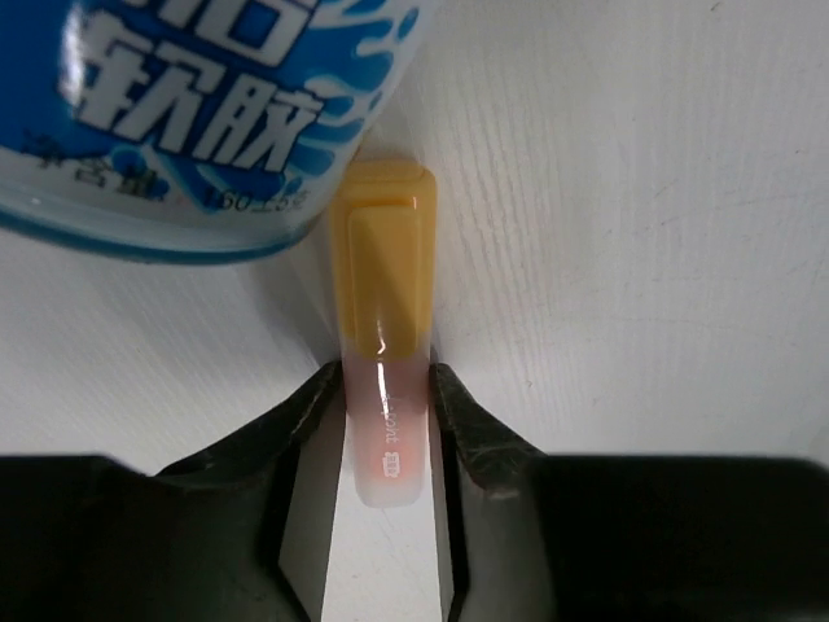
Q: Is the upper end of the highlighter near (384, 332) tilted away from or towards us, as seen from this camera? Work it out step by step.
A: Ends: upper (378, 161); lower (390, 506)
Axis, lower to upper (right, down, forward): [0.01, -0.82, -0.57]
Result: towards us
